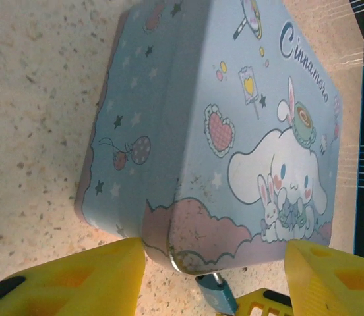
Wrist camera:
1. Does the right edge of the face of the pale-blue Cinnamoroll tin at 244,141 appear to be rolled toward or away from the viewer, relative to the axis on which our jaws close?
away from the viewer
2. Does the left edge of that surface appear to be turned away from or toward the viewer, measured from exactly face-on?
toward the viewer
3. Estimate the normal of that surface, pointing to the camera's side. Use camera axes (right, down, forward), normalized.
[0.67, 0.02, -0.74]
